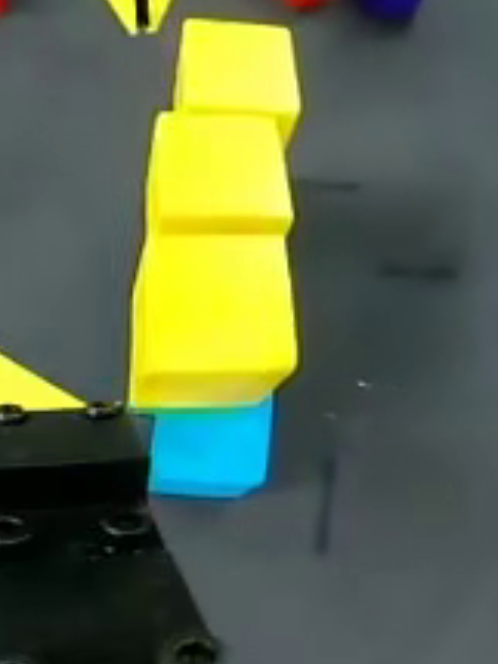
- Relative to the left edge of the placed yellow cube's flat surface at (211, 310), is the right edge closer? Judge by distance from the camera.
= Nope.
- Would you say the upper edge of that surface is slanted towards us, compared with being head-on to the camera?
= Nope.
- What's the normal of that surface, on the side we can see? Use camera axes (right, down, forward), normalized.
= (0.24, -0.35, -0.91)
